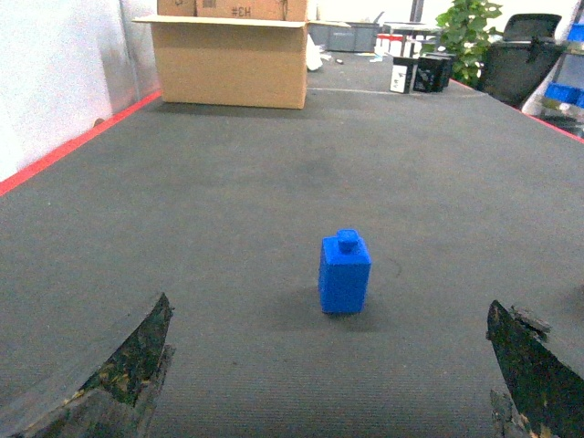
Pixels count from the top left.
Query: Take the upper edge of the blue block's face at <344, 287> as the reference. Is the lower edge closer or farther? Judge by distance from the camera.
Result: Farther
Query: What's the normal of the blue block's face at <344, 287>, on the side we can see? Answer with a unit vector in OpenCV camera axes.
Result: [0.04, 0.52, -0.85]
